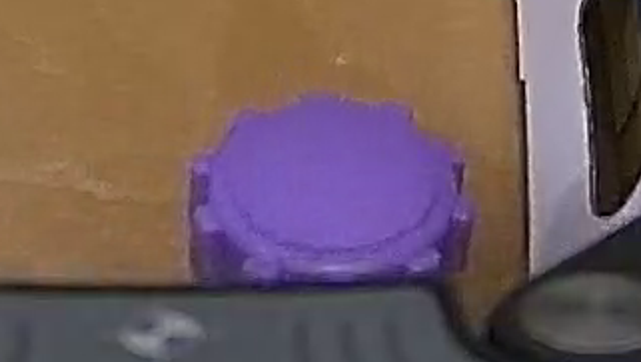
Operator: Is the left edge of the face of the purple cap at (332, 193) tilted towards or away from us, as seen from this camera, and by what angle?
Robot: 3 degrees towards us
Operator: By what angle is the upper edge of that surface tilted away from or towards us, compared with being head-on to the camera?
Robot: 44 degrees away from us
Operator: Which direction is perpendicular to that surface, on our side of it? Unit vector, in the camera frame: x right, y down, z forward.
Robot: x=0.04, y=-0.70, z=-0.71
